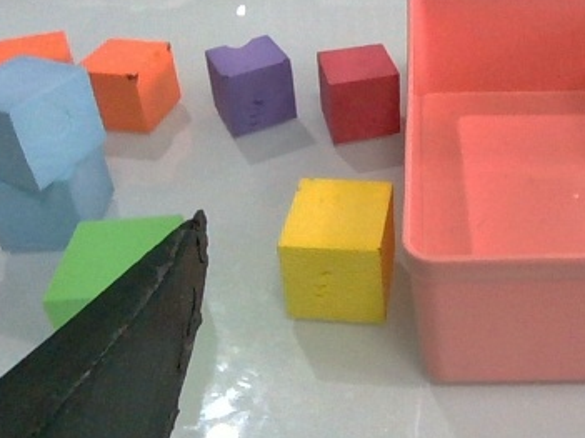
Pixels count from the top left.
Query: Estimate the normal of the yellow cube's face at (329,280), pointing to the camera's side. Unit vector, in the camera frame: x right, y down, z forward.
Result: [-0.25, 0.66, -0.70]
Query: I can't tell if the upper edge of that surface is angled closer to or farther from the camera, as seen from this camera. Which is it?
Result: Closer
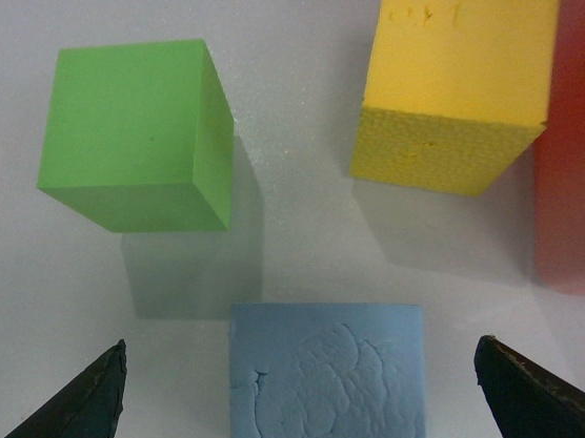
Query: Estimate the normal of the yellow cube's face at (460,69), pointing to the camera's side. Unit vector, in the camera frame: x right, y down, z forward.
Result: [-0.06, -0.31, -0.95]
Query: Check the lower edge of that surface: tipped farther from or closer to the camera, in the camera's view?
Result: Closer
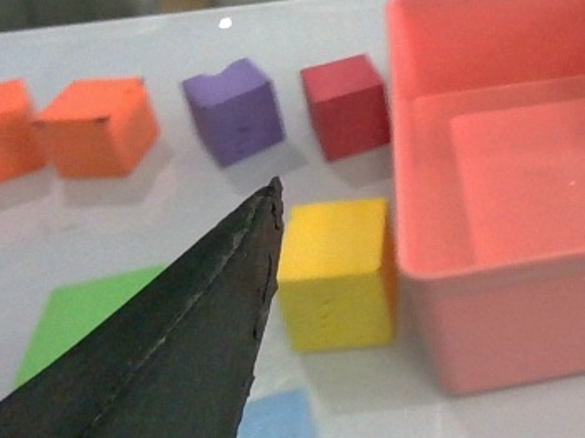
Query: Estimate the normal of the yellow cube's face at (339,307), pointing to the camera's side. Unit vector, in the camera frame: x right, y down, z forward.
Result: [-0.17, 0.68, -0.72]
